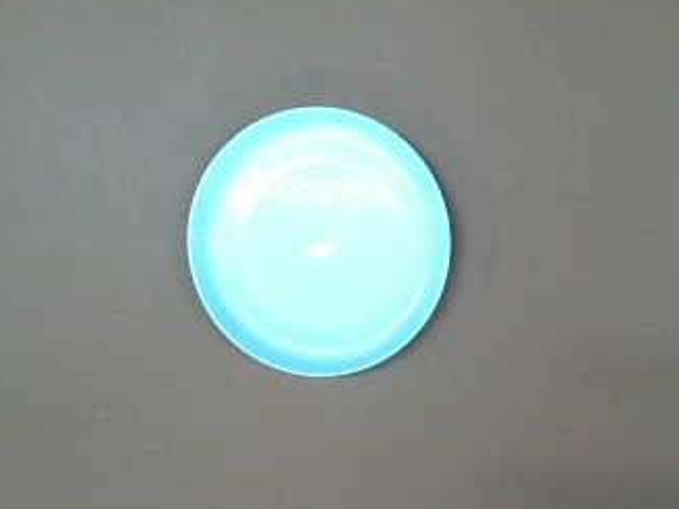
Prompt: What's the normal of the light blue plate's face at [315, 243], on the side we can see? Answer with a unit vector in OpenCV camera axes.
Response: x=-0.17, y=0.02, z=-0.99

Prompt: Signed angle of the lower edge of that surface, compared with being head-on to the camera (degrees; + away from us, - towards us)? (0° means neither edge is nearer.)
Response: 0

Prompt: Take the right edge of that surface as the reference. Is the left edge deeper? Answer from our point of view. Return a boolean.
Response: True

